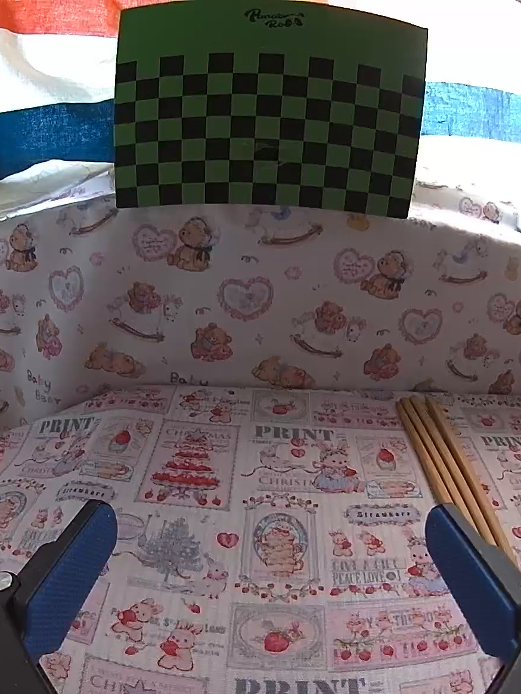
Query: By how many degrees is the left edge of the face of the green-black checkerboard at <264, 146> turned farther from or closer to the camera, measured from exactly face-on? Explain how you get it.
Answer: Normal (right, down, forward): (0.02, 0.52, -0.85)
Result: closer by 2°
